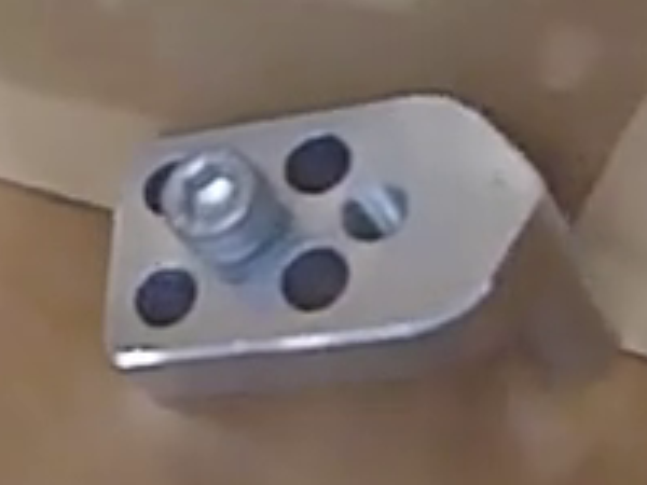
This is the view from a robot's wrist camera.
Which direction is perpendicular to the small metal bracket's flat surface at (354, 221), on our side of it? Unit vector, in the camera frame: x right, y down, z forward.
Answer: [-0.29, -0.31, -0.90]
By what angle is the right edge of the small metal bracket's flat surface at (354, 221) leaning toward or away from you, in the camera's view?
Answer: 17 degrees toward me
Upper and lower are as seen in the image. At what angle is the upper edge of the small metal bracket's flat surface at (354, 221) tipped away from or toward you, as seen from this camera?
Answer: 20 degrees away from me
